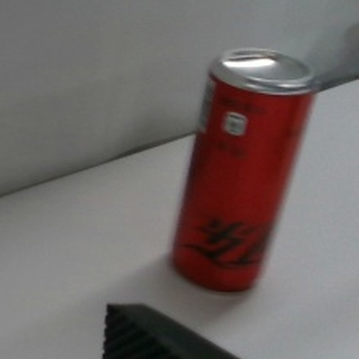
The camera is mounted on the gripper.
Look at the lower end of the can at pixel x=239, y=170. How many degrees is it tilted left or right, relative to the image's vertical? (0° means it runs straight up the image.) left by 14 deg
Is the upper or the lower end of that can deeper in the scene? the lower end
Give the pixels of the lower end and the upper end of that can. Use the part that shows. x=208, y=288 and x=270, y=50
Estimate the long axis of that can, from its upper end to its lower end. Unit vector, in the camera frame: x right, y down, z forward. (-0.18, 0.84, 0.51)
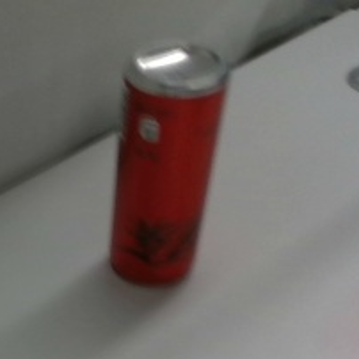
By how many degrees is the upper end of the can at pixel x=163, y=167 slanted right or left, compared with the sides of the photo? right by 7 deg
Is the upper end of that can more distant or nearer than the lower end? nearer
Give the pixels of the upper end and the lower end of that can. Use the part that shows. x=178, y=43 and x=150, y=284
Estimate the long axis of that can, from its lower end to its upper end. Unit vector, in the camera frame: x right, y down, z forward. (0.09, -0.86, -0.50)
